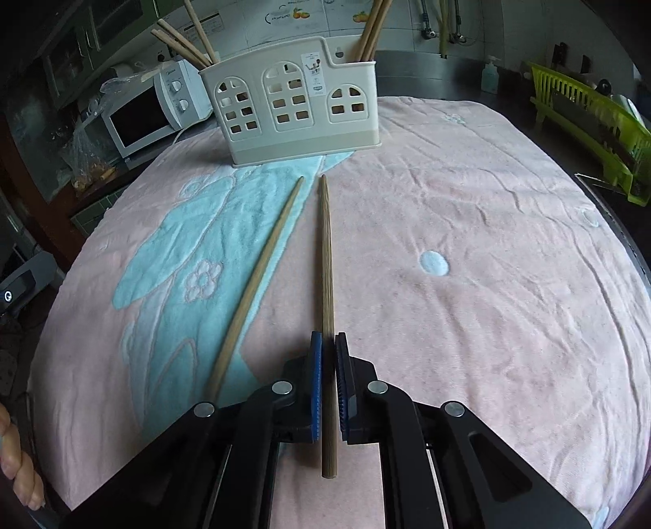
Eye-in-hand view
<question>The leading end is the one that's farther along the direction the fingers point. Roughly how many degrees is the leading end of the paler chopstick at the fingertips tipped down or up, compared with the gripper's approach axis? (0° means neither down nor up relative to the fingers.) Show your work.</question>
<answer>Ends: upper <324, 175>; lower <330, 478>
Axis, lower to upper (right, down, forward): (-0.01, -0.77, 0.64)
Fingers: (-0.01, -0.21, 0.98)
Result: 38° up.</answer>
